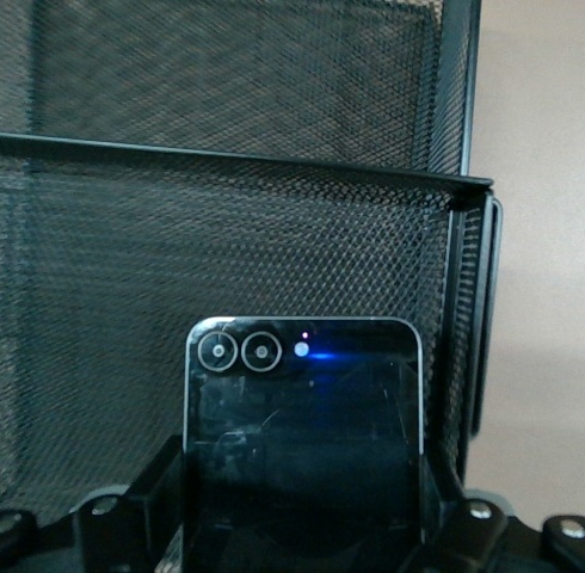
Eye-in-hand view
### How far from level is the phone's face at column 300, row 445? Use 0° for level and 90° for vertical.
10°

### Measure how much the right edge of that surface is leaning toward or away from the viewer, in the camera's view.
Toward by 4°

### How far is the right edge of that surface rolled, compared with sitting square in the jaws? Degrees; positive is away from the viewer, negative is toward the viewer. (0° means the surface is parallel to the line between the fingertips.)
1

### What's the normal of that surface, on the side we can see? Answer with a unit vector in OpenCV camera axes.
(-0.08, -0.11, -0.99)

